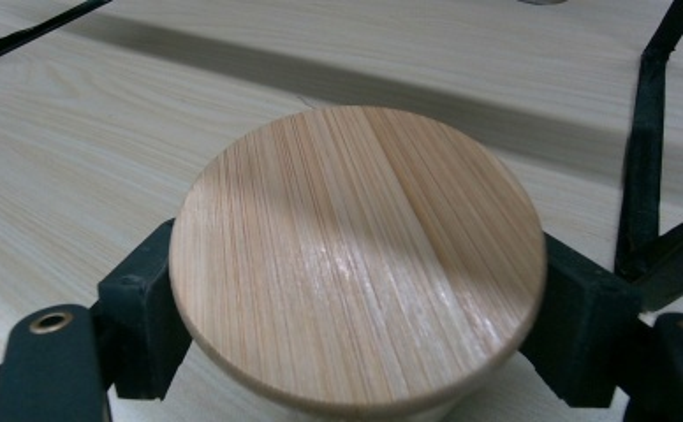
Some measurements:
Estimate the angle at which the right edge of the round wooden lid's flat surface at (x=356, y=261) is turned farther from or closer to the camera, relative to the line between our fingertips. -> 4 deg closer
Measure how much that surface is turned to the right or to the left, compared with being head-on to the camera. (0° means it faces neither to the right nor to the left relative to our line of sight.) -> 3 deg right
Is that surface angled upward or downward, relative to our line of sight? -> up
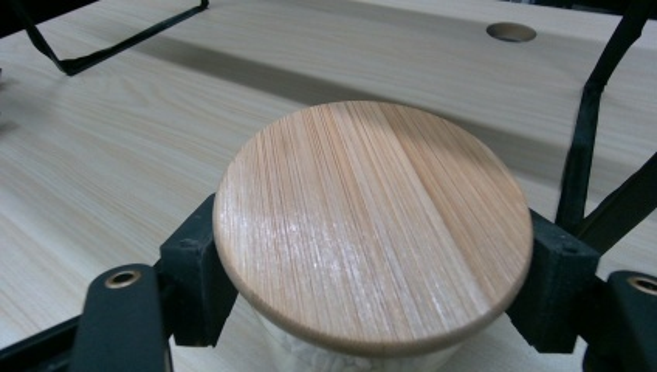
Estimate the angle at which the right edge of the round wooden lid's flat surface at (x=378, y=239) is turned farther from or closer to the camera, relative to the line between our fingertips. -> 0 deg
